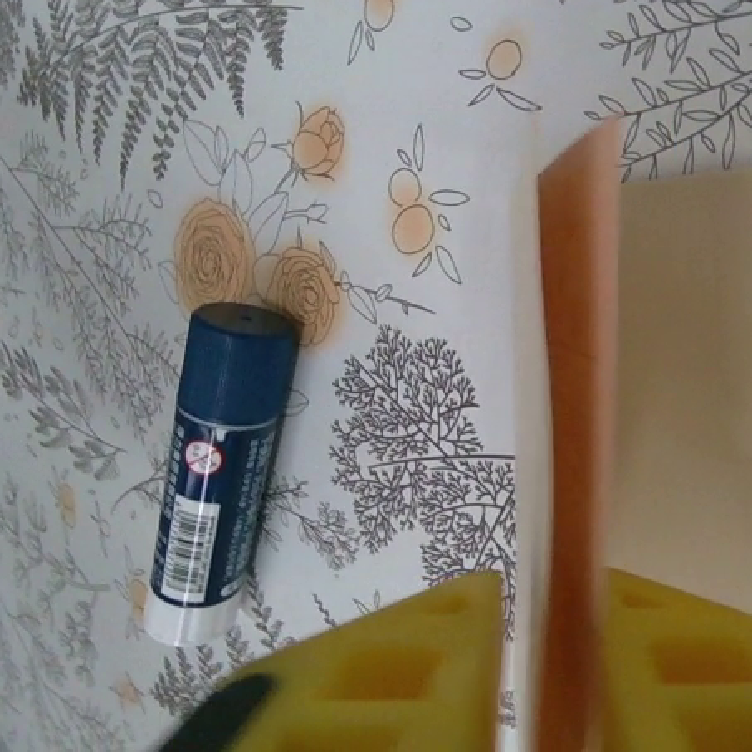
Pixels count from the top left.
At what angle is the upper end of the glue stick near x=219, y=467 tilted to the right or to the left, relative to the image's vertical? 12° to the right
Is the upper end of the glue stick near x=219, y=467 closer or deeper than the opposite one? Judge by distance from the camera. Closer
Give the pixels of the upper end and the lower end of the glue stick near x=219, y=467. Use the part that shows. x=253, y=307 and x=182, y=645
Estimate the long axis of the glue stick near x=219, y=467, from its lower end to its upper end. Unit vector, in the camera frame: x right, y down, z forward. x=0.24, y=-0.91, z=-0.35
